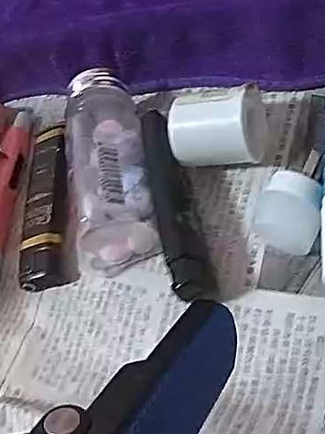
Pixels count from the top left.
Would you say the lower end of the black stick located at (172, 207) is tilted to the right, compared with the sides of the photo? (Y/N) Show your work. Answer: Ends: lower (201, 303); upper (150, 109)
Result: Y
